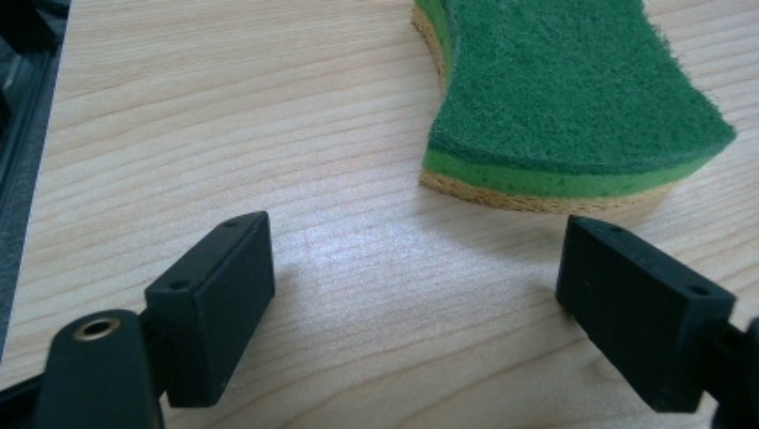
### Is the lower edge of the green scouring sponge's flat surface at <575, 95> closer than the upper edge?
yes

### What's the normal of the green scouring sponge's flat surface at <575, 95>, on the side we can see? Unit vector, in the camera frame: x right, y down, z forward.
(-0.02, -0.42, -0.91)

